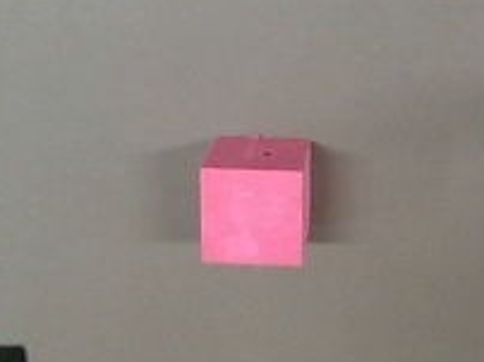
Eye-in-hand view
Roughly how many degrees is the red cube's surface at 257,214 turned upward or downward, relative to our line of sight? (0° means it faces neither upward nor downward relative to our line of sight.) Downward by 22°.
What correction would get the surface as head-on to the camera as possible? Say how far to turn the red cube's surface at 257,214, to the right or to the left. Turn it to the right by 8°.
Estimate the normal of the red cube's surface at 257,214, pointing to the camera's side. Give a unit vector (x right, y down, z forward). x=-0.15, y=0.34, z=-0.93
